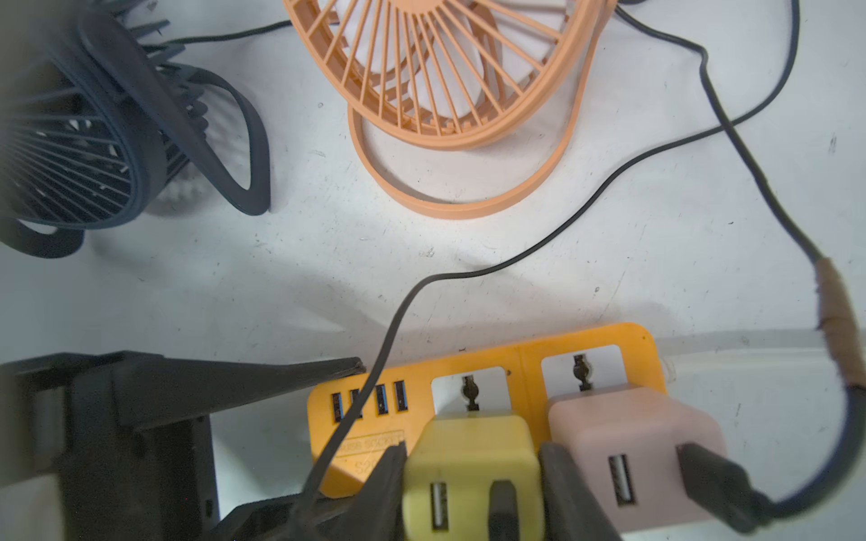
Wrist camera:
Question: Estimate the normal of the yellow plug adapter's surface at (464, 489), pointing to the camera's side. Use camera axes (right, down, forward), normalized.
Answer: [-0.09, -0.25, -0.96]

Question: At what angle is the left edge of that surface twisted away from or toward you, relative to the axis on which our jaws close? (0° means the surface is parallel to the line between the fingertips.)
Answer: away by 3°

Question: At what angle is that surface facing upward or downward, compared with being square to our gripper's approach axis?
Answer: up by 40°

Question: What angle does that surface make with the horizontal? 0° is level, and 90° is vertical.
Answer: 6°

